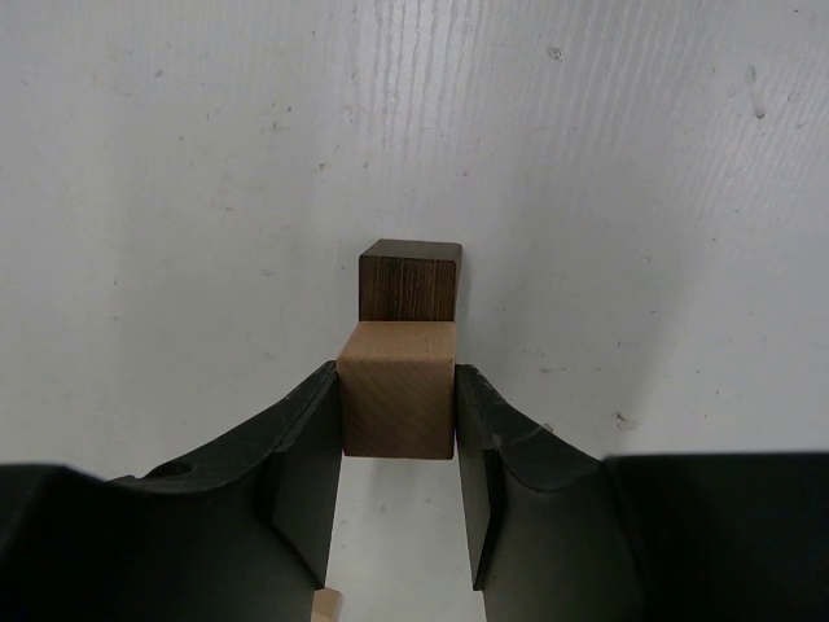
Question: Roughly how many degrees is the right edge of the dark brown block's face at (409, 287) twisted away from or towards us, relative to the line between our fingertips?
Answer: 8° towards us.

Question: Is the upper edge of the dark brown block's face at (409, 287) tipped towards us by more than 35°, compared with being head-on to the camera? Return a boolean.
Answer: False

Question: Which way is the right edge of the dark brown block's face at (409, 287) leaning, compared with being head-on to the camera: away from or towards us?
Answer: Towards us.

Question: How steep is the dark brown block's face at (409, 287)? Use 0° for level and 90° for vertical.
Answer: 1°.

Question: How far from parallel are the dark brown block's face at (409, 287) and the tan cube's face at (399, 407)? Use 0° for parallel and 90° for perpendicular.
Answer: 2°.

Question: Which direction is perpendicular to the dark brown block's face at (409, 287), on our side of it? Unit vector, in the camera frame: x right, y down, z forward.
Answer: x=-0.15, y=0.29, z=-0.95

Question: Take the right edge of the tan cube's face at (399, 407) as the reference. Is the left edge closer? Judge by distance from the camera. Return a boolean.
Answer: False

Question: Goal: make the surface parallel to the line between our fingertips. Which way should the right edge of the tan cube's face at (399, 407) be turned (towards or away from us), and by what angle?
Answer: Turn it 8° away from us.

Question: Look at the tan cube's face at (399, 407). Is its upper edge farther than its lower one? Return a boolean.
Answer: False

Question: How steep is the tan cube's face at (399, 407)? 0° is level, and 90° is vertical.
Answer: 3°.

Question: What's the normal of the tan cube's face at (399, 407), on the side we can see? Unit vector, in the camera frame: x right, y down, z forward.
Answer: x=-0.14, y=0.25, z=-0.96

